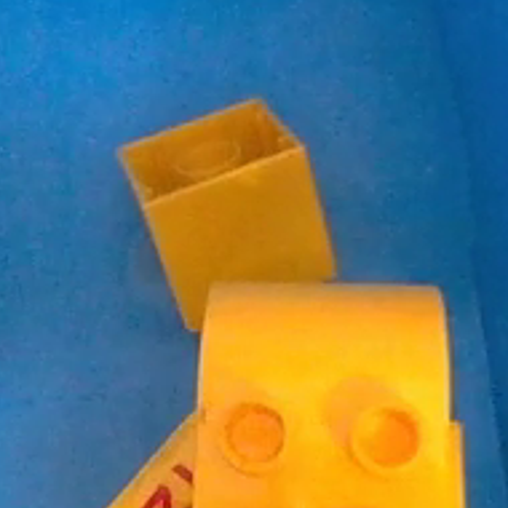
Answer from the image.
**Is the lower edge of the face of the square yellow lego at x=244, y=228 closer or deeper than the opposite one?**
deeper

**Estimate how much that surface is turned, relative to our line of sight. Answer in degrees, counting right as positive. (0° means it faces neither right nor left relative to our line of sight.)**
16

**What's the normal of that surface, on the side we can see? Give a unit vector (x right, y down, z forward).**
x=0.26, y=0.39, z=-0.88

